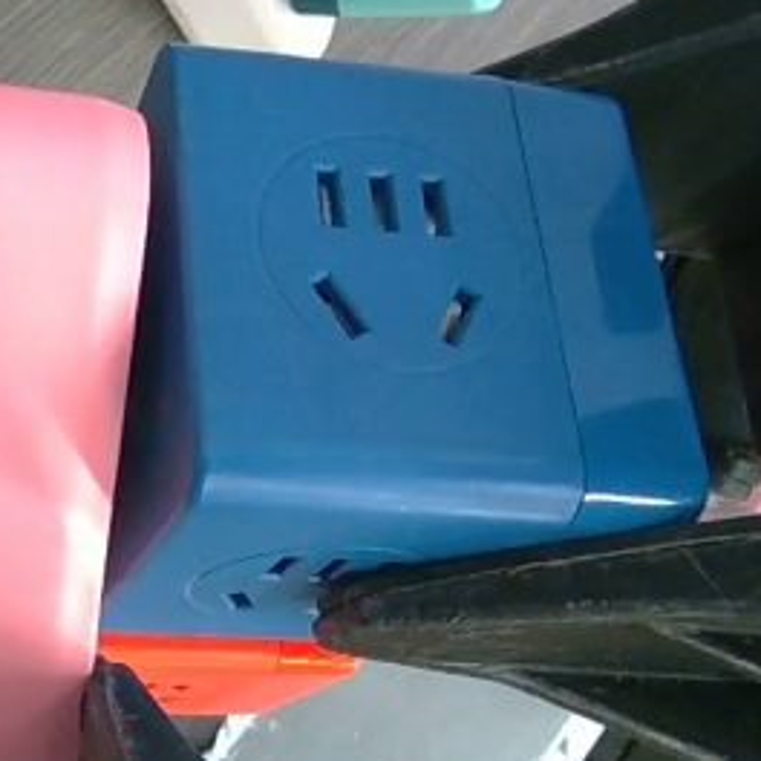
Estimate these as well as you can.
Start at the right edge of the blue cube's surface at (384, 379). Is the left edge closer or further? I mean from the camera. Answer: closer
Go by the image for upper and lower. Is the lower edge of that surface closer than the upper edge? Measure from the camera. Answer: yes
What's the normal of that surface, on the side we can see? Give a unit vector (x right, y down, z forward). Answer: x=0.44, y=-0.43, z=-0.79
